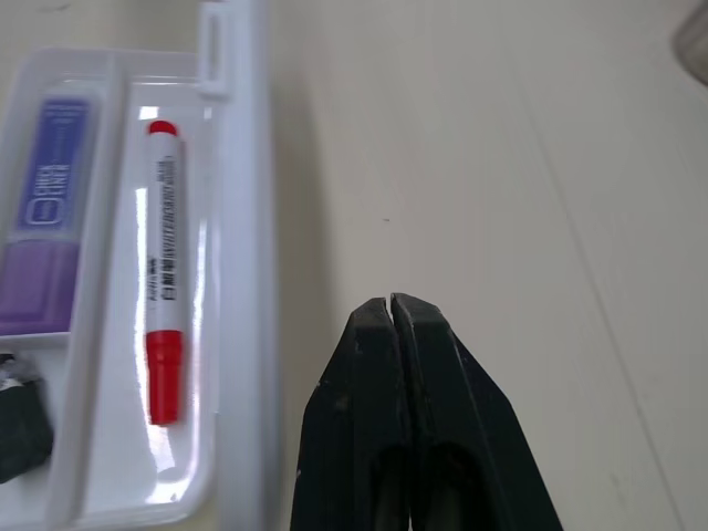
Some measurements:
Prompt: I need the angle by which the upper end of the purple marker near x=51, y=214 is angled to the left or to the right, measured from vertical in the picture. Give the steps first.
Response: Ends: upper x=70, y=93; lower x=31, y=335
Result: to the right by 9 degrees

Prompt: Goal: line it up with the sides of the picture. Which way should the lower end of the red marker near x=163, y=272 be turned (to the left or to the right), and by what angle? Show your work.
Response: Ends: lower x=165, y=425; upper x=163, y=121
Result: 0 degrees

